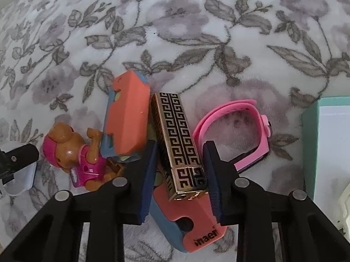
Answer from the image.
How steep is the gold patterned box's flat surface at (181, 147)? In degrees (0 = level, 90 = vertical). 36 deg
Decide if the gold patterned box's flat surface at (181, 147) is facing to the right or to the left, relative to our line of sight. To the right
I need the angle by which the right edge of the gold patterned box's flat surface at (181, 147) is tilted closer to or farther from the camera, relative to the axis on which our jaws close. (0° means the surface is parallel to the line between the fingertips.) 15 deg farther from the camera
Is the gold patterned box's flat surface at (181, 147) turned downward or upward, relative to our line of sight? Upward
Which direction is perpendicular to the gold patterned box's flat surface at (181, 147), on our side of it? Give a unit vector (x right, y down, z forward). x=0.25, y=-0.60, z=-0.76
